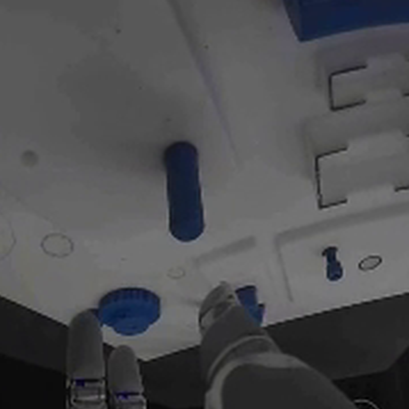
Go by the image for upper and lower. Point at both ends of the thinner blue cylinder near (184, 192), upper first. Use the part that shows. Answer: (180, 142) and (187, 241)
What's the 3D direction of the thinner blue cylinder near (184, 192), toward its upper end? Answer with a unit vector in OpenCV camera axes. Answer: [-0.09, -0.84, 0.54]
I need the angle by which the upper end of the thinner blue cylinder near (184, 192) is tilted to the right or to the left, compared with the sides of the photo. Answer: To the left by 4 deg
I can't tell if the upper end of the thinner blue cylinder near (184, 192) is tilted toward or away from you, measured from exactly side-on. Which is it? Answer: Away from me
